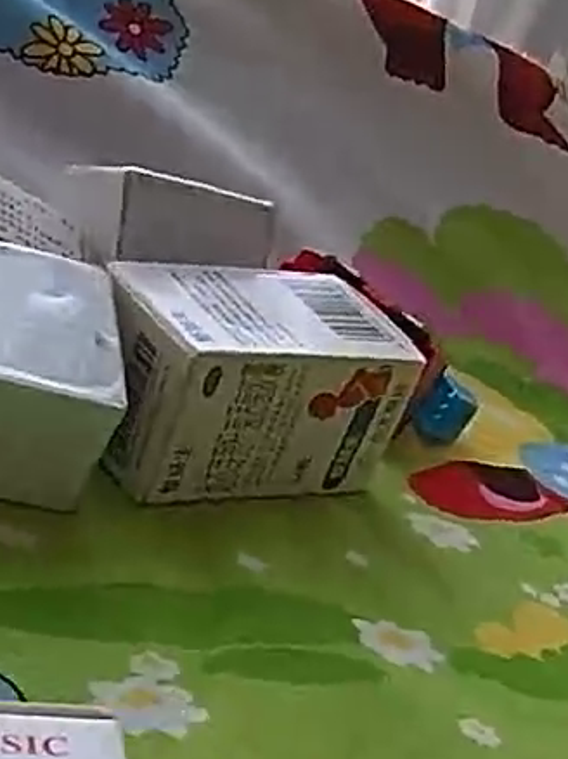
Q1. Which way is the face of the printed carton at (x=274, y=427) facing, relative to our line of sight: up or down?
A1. down

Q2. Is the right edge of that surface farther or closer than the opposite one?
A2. farther

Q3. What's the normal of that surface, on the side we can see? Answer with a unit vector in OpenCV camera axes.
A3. (0.53, 0.56, -0.64)

